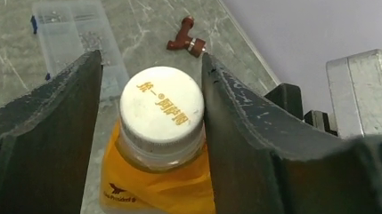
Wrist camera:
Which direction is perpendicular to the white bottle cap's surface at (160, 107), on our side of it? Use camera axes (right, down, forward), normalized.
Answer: [0.09, -0.33, -0.94]
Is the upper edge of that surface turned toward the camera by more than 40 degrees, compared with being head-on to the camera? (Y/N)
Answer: N
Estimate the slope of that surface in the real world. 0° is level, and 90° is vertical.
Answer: 24 degrees
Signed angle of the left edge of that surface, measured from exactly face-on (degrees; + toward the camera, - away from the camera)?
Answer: 1
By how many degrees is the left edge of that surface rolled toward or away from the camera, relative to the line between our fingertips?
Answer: 2 degrees toward
